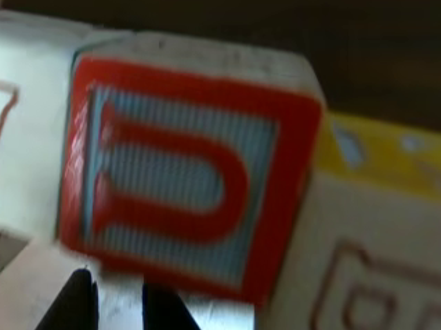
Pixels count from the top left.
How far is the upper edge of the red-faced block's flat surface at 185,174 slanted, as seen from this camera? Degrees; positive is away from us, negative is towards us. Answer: -19
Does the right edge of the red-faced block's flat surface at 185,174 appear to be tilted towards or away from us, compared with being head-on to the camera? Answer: Towards.
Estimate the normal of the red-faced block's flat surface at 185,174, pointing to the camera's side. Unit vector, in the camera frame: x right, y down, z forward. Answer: (-0.11, 0.31, -0.95)
